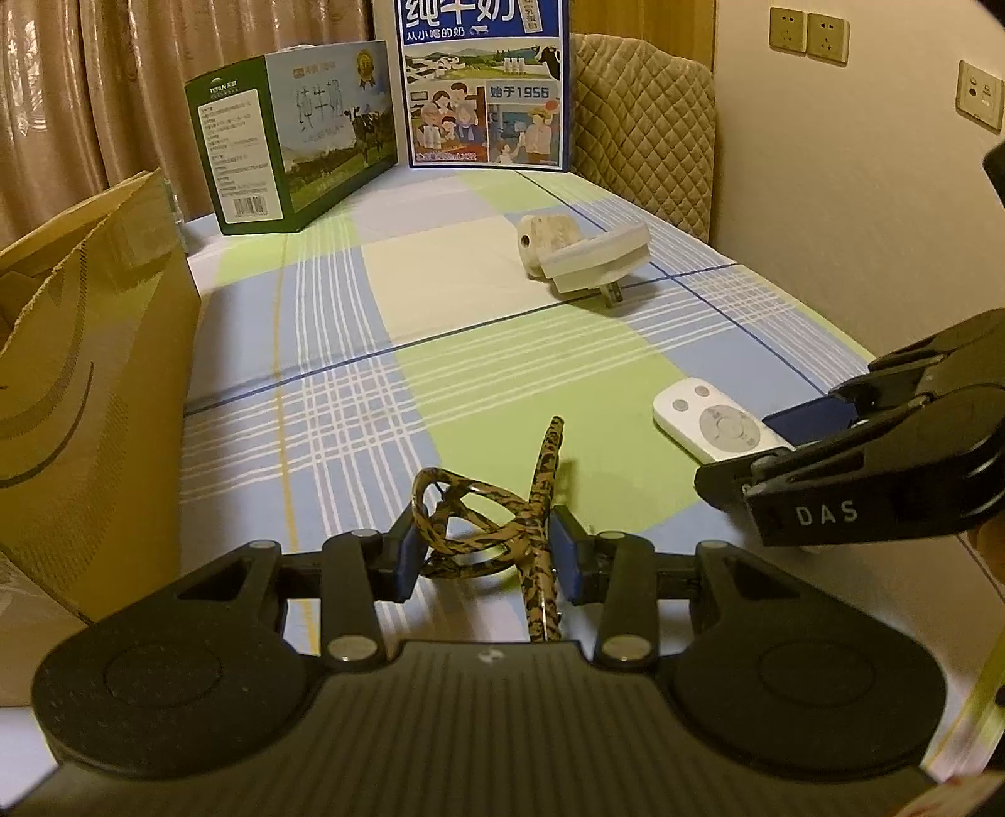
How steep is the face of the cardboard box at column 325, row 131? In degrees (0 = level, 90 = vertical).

90°

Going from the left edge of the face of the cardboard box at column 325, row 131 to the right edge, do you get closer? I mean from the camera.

No

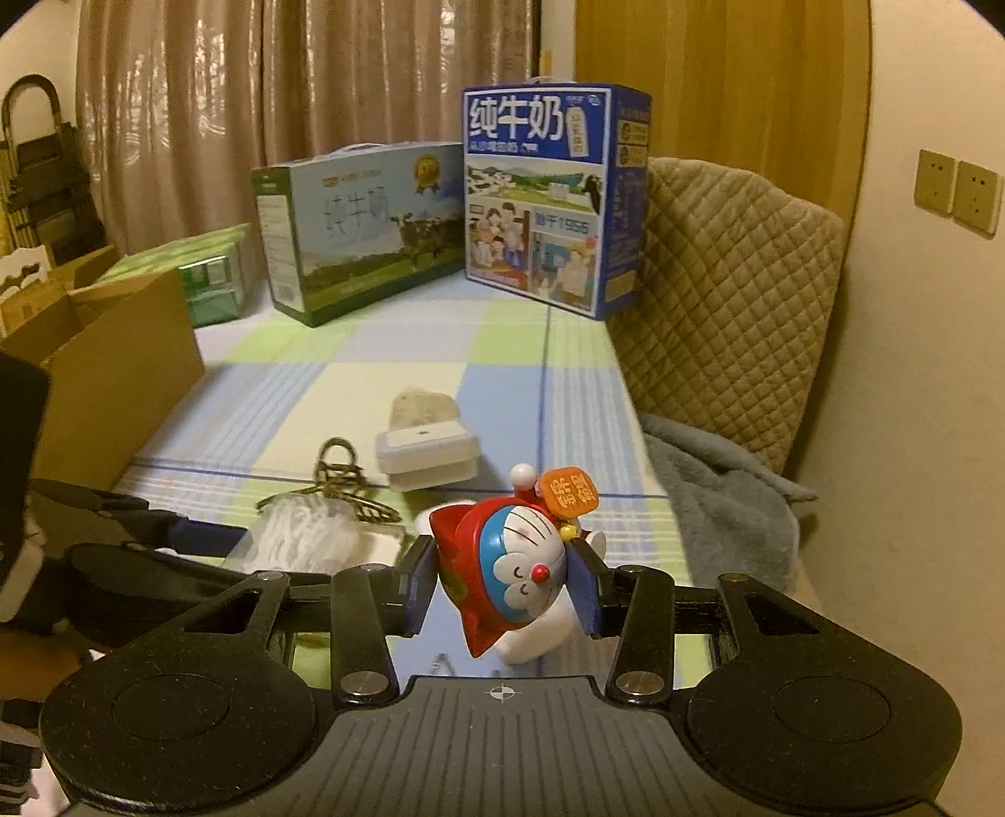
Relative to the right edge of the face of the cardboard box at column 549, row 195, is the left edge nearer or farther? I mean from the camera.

Farther

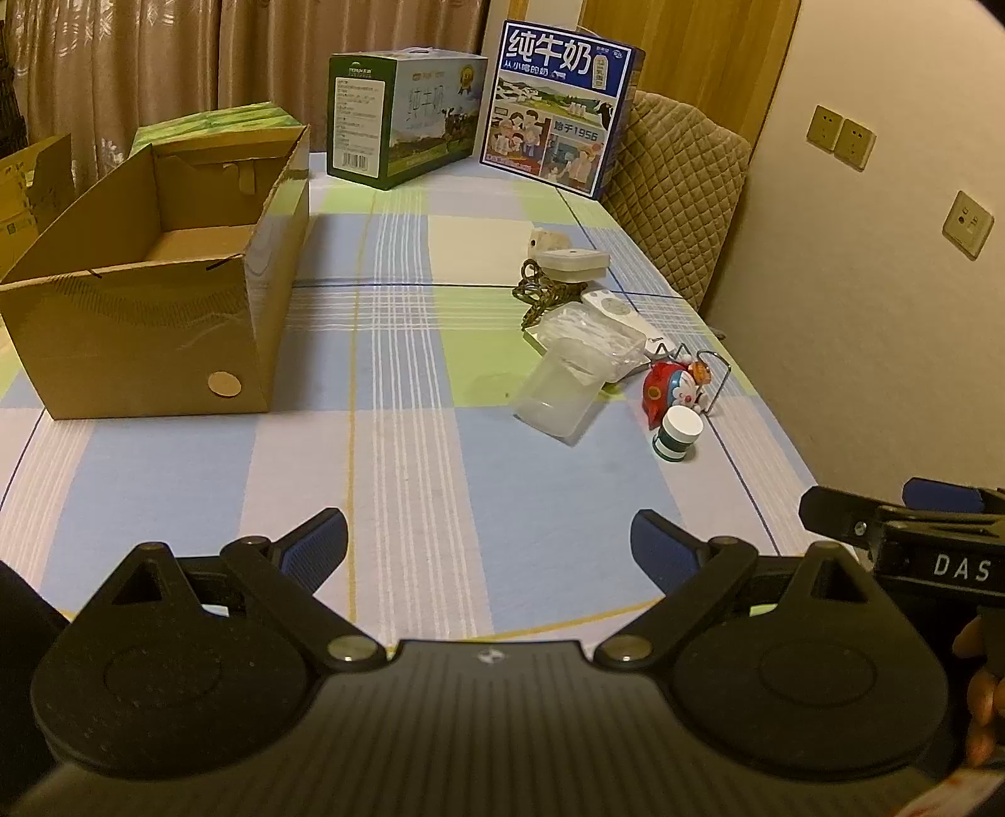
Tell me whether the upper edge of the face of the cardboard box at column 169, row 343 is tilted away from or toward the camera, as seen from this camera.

Toward

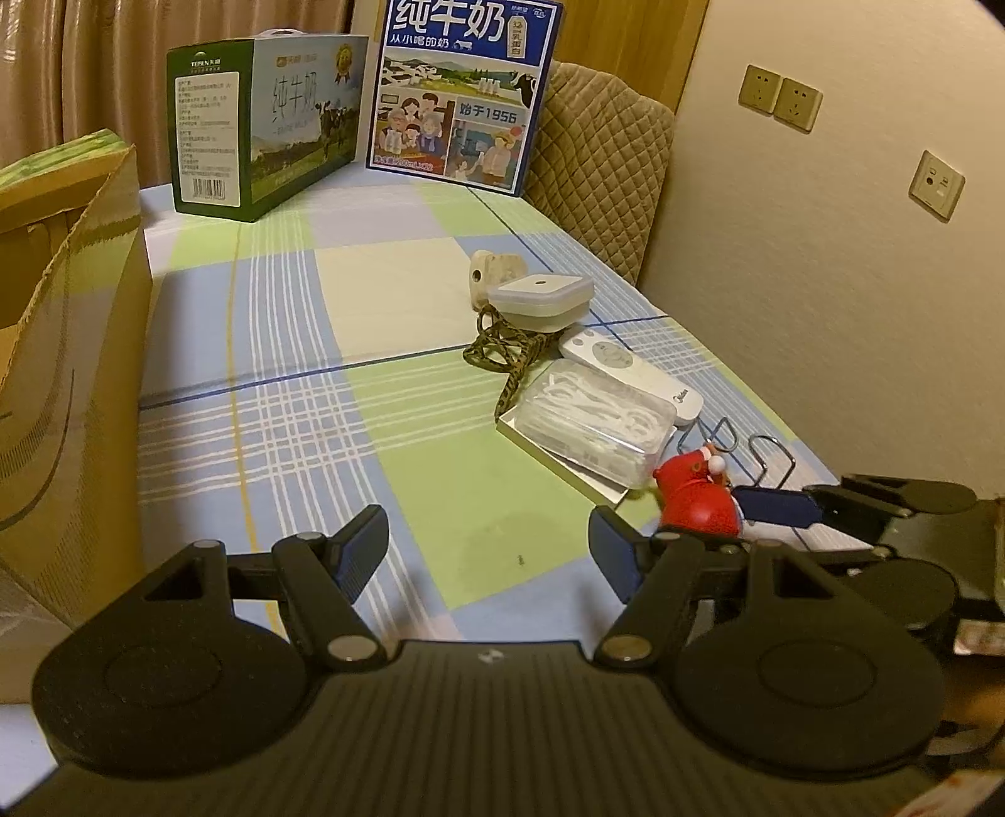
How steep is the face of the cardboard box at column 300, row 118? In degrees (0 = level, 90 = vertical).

90°

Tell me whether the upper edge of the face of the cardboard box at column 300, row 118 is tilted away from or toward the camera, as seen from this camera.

Toward

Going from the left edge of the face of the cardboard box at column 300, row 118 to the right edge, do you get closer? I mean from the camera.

No

